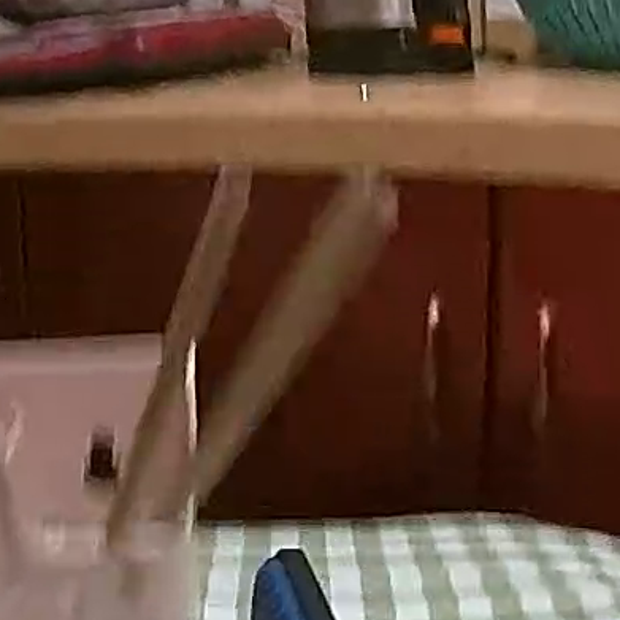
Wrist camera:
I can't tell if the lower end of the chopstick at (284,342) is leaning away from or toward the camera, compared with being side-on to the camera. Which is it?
Away.

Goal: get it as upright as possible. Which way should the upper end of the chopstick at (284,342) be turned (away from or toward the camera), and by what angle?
Turn it away from the camera by 21 deg.

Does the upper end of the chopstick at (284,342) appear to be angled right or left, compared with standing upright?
Right.

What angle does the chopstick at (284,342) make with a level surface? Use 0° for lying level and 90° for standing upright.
56 deg.

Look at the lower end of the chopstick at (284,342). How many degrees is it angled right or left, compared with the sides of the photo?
Left by 32 deg.

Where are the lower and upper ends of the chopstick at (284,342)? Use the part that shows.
(178,503) and (385,178)

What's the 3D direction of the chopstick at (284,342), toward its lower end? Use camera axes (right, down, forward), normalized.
(-0.45, 0.71, 0.54)

